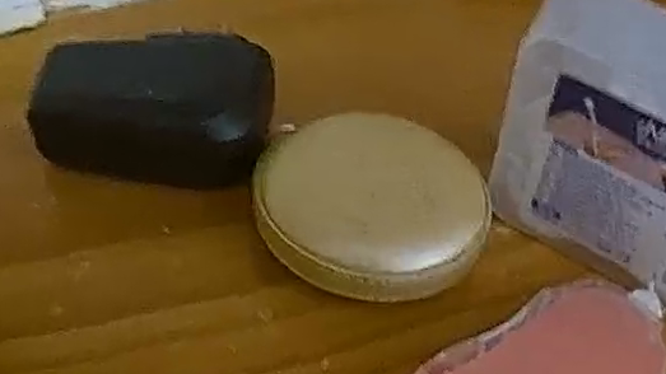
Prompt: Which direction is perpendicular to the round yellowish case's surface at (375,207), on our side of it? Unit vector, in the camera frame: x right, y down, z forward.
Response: [0.07, -0.68, -0.73]

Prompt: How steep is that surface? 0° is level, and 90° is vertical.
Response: 2 deg.

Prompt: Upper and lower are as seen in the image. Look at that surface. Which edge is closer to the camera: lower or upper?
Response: The lower edge.

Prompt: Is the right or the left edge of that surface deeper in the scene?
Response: The right edge.

